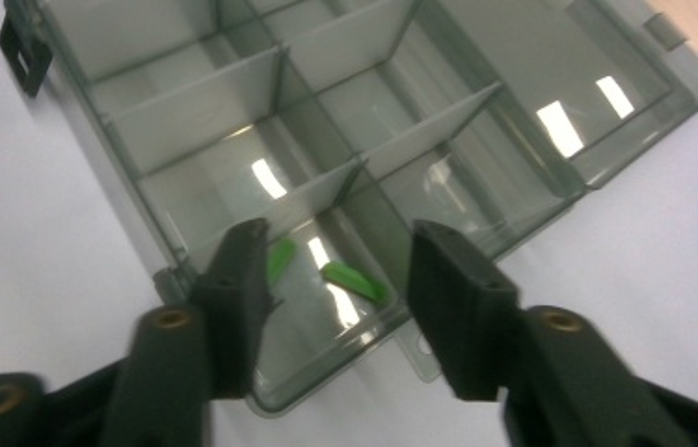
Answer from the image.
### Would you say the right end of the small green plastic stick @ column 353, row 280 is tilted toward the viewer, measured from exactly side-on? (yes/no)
No

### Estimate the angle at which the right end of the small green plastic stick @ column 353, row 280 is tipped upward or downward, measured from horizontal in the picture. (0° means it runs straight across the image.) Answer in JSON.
{"direction": "down", "degrees": 25}

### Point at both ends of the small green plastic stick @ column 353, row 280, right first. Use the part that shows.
column 385, row 295 and column 322, row 265

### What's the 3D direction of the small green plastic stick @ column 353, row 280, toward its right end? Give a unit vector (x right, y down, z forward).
x=0.90, y=0.43, z=0.10

